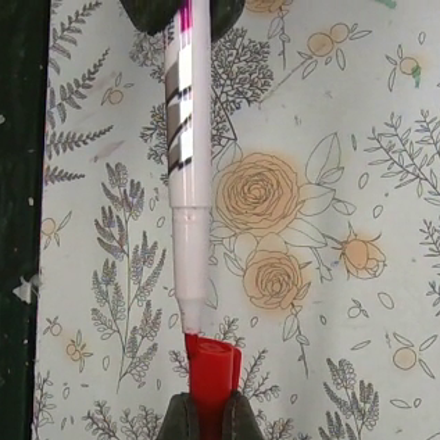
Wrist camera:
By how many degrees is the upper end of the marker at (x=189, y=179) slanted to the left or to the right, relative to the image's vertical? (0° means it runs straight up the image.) 0 degrees
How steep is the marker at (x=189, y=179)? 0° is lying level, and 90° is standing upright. 23 degrees
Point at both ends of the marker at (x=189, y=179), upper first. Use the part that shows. (x=188, y=0) and (x=191, y=333)
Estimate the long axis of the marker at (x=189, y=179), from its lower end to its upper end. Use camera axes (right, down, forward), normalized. [0.01, -1.00, -0.04]
